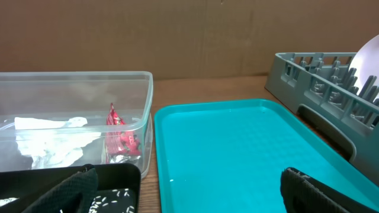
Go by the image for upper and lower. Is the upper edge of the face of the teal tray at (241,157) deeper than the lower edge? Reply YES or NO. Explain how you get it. Normal (right, down, forward): x=0.02, y=-0.85, z=-0.52
Result: YES
